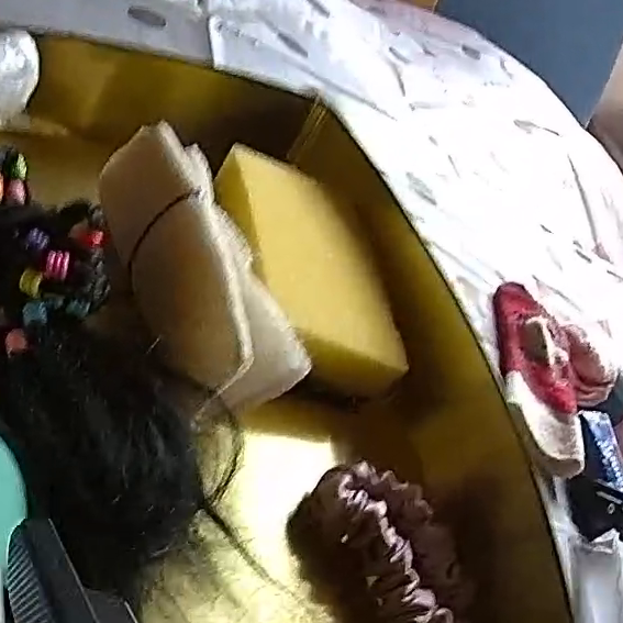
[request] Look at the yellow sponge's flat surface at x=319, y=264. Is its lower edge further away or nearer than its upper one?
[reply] Nearer
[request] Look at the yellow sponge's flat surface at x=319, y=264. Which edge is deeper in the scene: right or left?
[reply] Right
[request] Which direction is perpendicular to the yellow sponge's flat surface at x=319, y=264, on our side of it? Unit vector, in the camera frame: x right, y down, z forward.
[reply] [0.60, -0.58, -0.55]
